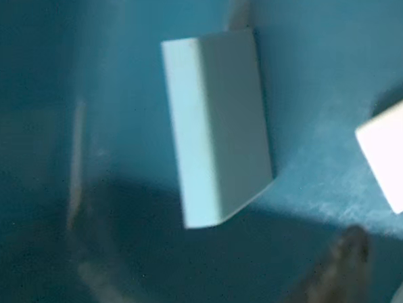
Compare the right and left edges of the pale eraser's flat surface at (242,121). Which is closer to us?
The left edge.

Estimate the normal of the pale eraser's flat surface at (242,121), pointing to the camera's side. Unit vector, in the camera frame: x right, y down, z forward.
x=0.70, y=0.02, z=-0.71

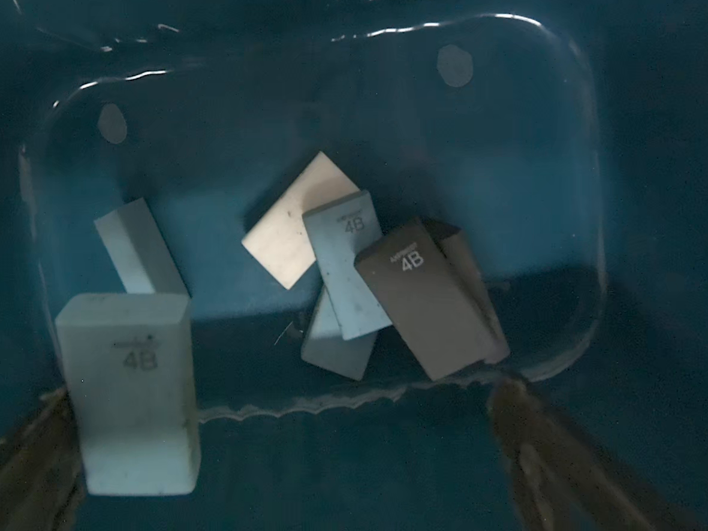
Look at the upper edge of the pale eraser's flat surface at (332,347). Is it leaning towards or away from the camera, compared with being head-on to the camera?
Towards the camera.

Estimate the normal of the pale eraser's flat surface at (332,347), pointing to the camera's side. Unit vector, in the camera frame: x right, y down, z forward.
x=0.10, y=0.39, z=-0.92

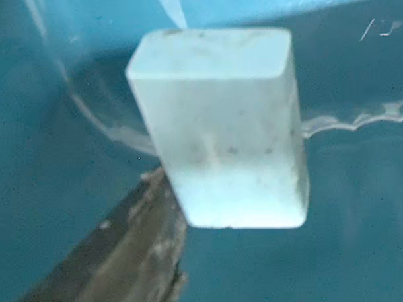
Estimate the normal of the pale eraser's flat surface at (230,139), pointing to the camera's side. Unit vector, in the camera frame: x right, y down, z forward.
x=-0.28, y=0.77, z=-0.57

